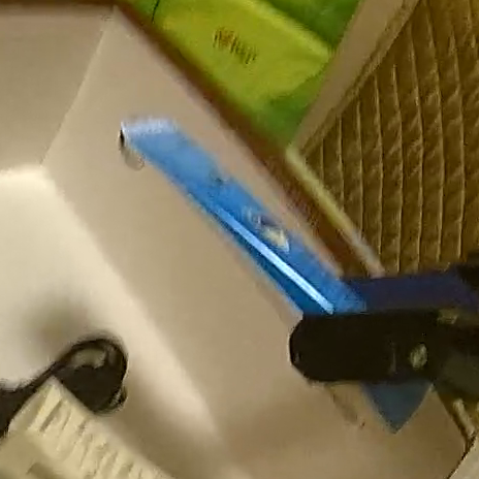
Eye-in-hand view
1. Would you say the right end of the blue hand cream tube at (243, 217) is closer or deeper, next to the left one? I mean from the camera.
Closer.
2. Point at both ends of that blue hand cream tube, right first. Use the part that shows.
(349, 327) and (127, 116)
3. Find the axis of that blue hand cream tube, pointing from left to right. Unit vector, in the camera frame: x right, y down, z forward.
x=0.75, y=0.65, z=-0.15
